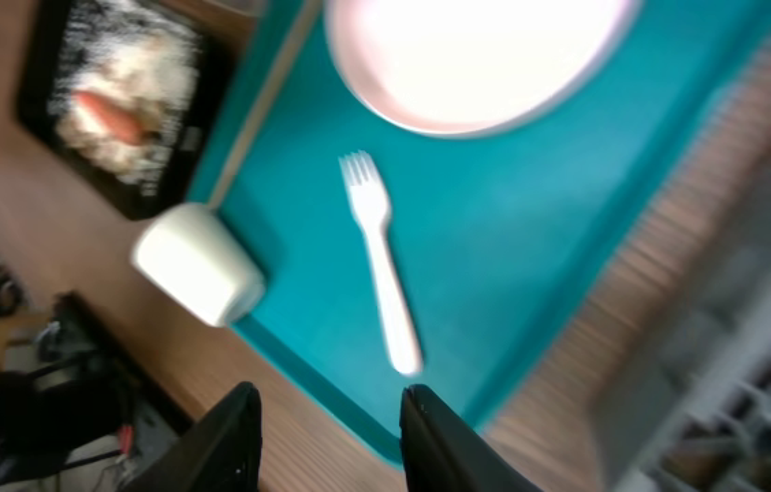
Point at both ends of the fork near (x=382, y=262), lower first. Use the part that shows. (x=407, y=376) and (x=358, y=152)
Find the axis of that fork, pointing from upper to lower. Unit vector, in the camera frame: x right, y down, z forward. x=0.21, y=0.98, z=-0.05
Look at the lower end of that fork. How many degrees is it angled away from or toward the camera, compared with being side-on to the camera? Toward by 1°
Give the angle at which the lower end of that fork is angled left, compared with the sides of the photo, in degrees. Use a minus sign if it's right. -12
